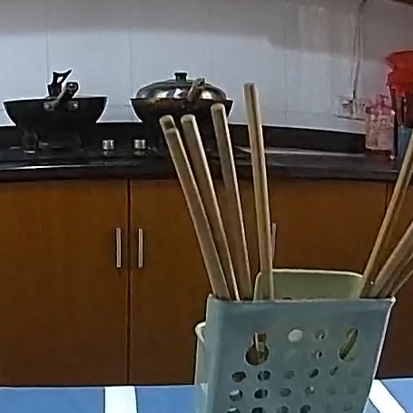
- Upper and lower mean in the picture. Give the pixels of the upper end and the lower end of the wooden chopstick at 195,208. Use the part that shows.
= 165,115 and 223,301
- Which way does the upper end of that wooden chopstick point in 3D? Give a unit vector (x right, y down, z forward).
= x=-0.24, y=-0.83, z=-0.50
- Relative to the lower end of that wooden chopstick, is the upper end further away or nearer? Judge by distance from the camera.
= Nearer.
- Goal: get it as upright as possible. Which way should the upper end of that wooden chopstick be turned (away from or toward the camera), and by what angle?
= Turn it away from the camera by 23°.
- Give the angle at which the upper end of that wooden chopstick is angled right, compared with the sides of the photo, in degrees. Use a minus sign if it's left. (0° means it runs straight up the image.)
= -17
